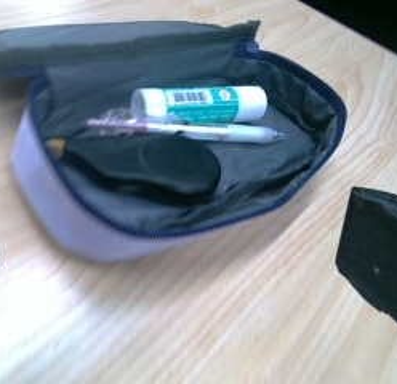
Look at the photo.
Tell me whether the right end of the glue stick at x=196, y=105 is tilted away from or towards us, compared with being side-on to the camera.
Away
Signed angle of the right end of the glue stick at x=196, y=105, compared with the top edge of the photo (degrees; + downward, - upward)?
0
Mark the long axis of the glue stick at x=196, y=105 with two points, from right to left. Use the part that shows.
x=266, y=104 and x=130, y=105
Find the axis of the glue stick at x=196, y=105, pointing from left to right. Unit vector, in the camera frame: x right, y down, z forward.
x=0.86, y=-0.09, z=0.49
